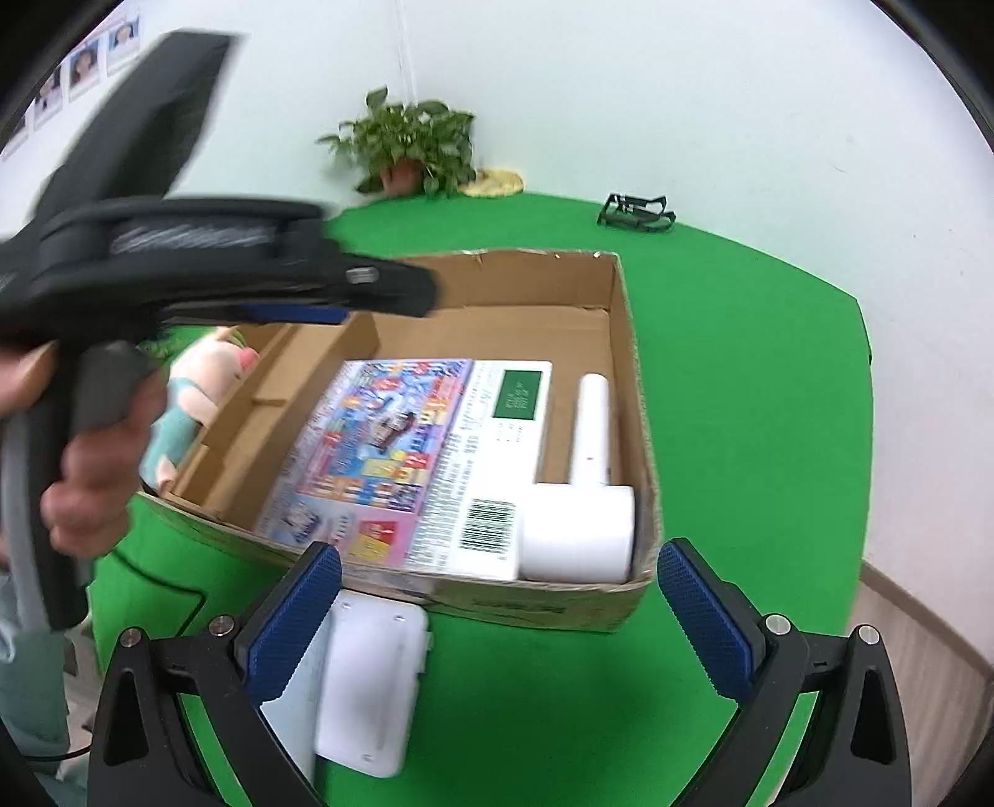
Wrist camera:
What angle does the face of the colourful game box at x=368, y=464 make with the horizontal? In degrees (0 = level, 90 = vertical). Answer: 4°.
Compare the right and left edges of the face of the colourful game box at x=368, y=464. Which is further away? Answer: Left.
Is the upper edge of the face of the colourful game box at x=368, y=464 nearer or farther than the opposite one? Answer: Farther.
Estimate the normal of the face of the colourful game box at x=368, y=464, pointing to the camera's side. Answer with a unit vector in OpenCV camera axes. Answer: (-0.16, -0.68, -0.72)
